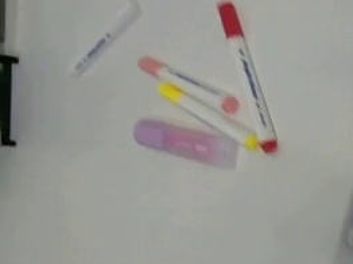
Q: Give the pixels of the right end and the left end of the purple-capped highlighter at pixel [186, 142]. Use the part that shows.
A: [237, 156] and [134, 129]
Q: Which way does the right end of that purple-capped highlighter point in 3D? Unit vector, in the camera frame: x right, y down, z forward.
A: x=0.70, y=0.16, z=-0.70
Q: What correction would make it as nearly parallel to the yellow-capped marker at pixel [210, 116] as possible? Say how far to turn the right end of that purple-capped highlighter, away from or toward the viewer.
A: 0 degrees
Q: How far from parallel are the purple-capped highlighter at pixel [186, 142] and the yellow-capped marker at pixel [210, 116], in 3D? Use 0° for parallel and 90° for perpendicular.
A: 13 degrees
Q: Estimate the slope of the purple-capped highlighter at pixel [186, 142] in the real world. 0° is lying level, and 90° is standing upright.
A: 4 degrees
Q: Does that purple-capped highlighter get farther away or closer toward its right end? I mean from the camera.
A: closer
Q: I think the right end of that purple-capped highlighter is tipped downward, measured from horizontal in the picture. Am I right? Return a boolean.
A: true
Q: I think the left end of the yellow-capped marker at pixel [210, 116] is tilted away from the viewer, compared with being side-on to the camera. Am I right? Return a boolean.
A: true
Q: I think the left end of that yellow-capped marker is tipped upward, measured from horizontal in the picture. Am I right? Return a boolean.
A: true
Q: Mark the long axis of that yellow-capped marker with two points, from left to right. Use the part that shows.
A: [158, 86] and [259, 144]
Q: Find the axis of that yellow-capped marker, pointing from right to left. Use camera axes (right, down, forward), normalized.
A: x=-0.61, y=-0.37, z=0.70
